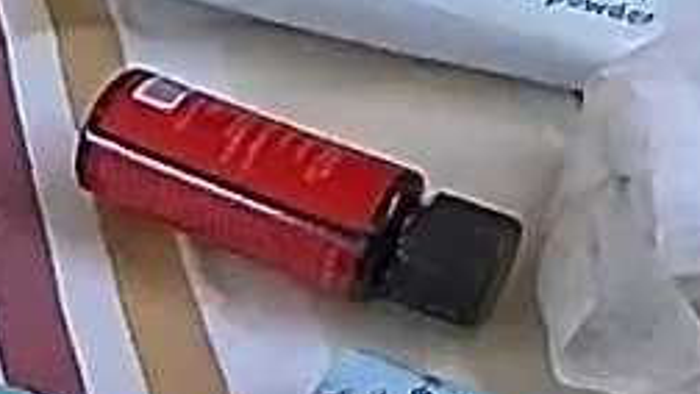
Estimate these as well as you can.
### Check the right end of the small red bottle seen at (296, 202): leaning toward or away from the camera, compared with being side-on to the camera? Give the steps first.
Ends: right (509, 277); left (86, 118)
Axis, left to right (right, down, forward): [0.92, 0.36, -0.17]
Result: toward the camera

